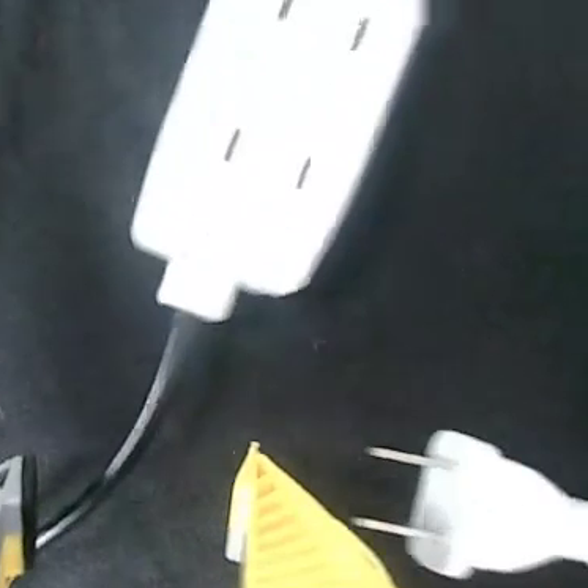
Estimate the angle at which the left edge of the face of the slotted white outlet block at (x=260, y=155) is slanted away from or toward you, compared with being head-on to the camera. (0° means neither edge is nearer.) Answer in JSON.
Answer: {"direction": "toward", "degrees": 6}
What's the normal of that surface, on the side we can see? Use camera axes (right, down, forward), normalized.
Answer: (0.15, 0.04, -0.99)
